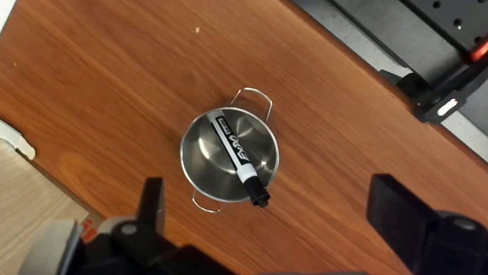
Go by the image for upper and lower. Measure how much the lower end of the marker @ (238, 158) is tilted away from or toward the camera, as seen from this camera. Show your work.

Ends: lower (265, 206); upper (212, 110)
Axis, upper to lower (right, down, forward): [0.43, 0.74, -0.52]
Result: toward by 29°

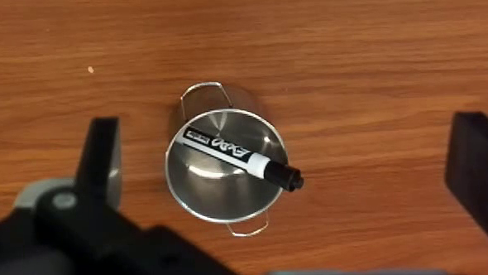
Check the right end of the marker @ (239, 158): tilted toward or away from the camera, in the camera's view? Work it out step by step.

Ends: right (303, 185); left (177, 131)
Axis, left to right (right, down, forward): [0.81, 0.32, -0.49]
Result: toward

